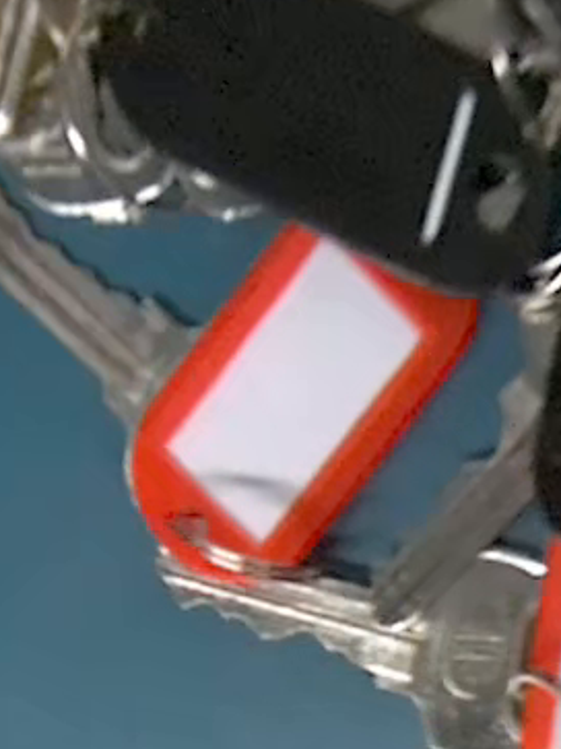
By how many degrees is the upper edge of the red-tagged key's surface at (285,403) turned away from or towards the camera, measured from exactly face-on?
8° away from the camera

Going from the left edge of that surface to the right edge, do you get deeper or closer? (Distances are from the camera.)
closer

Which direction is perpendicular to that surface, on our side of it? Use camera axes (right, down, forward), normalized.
[-0.30, -0.15, -0.94]

